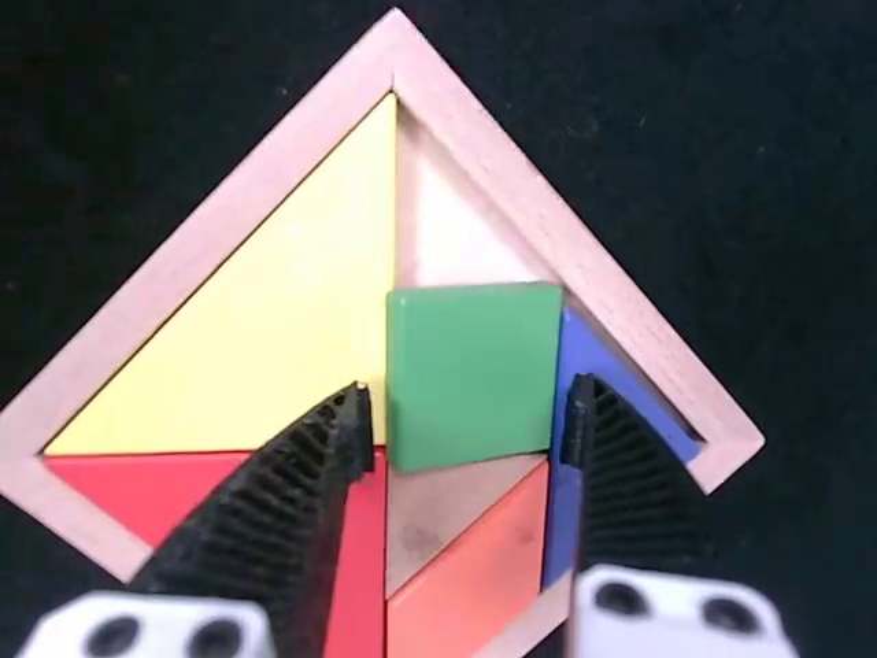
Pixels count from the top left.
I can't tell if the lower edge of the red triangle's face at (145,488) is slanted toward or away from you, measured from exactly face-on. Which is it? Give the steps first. Normal (right, down, forward): [0.12, 0.28, -0.95]
Result: away
